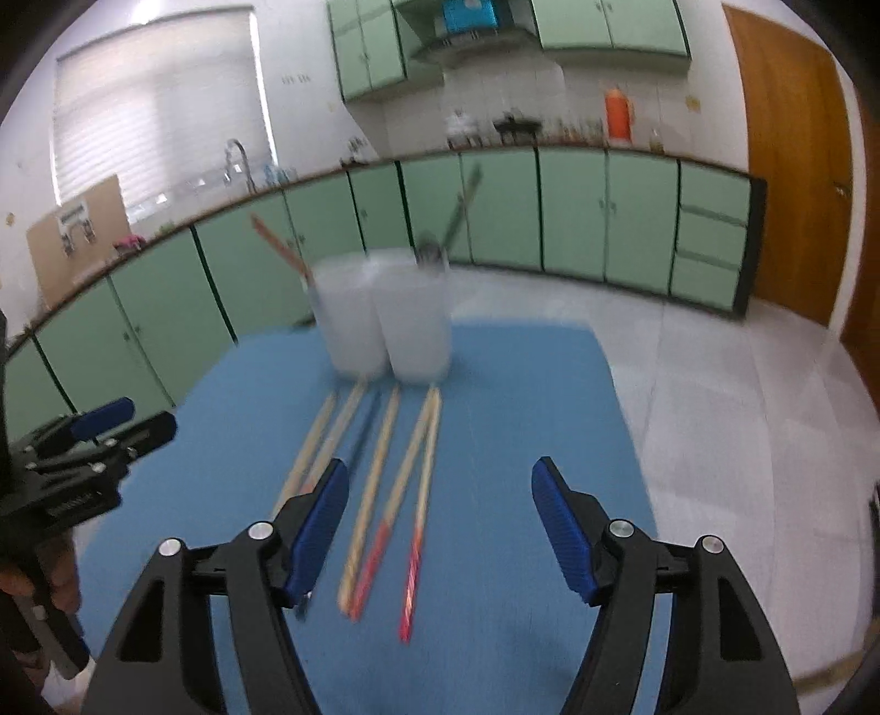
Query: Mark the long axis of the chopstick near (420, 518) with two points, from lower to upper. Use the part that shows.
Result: (403, 642) and (438, 391)
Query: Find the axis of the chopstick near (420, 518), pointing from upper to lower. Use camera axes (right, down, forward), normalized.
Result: (-0.09, 0.57, -0.82)
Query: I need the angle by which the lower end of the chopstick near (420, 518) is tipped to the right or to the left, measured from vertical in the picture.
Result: 8 degrees left
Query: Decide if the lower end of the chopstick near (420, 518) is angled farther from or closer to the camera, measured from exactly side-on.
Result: closer
